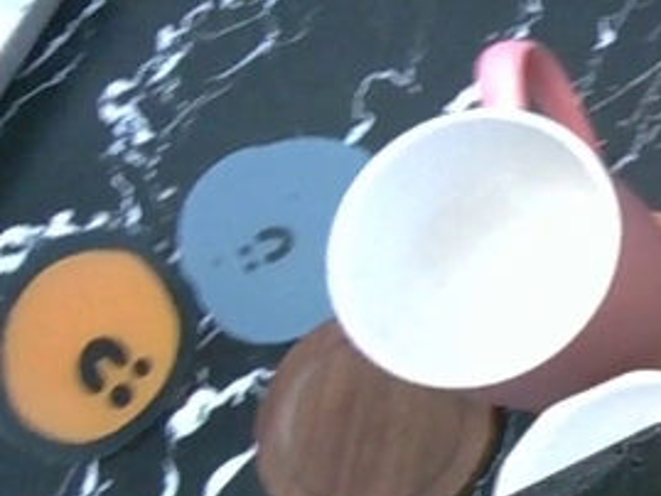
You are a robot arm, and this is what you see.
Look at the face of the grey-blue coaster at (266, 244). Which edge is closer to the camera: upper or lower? Lower
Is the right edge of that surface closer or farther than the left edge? Closer
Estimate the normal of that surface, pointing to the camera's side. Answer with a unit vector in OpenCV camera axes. x=-0.55, y=-0.27, z=-0.79
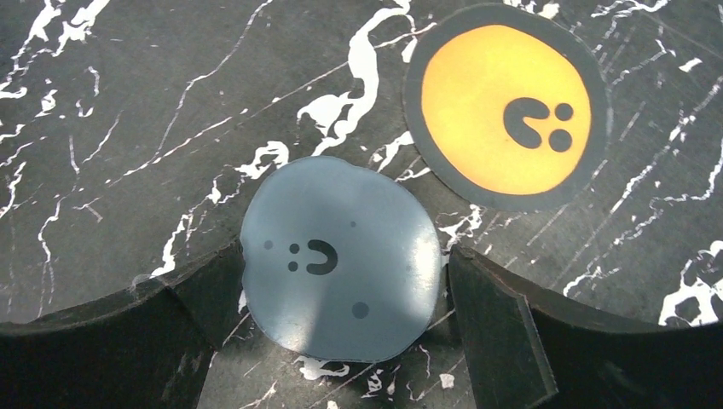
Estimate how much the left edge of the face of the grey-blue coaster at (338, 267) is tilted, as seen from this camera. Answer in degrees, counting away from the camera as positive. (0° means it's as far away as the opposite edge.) 6
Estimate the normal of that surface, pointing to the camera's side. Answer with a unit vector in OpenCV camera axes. x=-0.05, y=-0.09, z=-0.99
